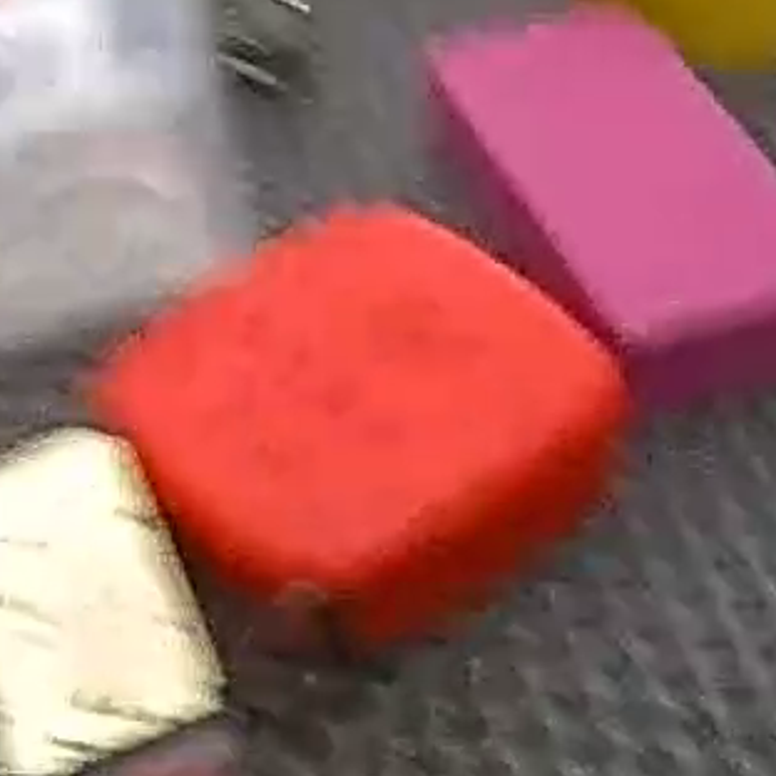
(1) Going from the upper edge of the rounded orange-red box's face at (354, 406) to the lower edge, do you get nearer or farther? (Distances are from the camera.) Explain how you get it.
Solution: Normal (right, down, forward): (-0.08, -0.64, -0.76)
Result: Nearer
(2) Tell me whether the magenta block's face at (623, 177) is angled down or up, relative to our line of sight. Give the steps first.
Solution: Normal (right, down, forward): (-0.10, -0.67, -0.74)
Result: Up
